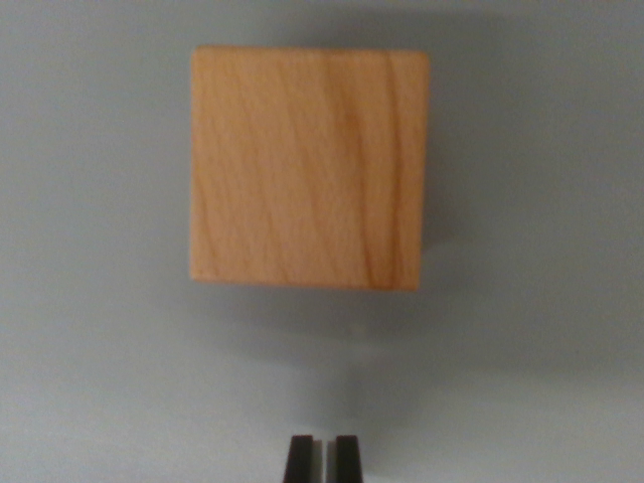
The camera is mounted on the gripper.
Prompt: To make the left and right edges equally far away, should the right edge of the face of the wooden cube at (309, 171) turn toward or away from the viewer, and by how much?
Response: turn it away from the viewer by 3 degrees

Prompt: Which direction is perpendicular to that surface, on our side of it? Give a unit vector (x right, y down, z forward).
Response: x=-0.03, y=0.06, z=-1.00

